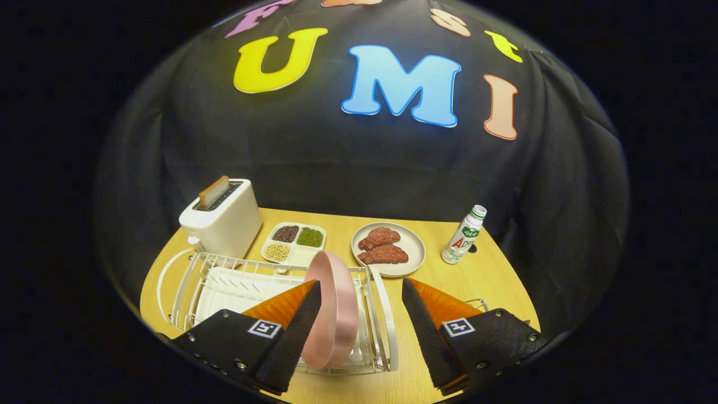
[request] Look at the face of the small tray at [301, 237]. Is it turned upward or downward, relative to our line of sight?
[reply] Upward
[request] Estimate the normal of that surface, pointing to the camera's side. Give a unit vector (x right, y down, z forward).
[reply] (0.10, -0.86, -0.50)
